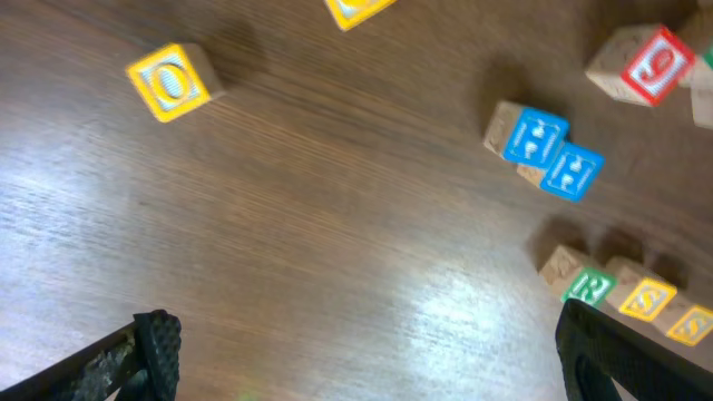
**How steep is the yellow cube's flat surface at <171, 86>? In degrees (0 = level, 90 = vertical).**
0°.

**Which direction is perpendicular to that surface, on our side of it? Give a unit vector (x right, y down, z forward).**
(0.05, 0.39, -0.92)

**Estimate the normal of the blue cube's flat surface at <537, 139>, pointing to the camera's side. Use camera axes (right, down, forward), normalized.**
(0.06, 0.39, -0.92)

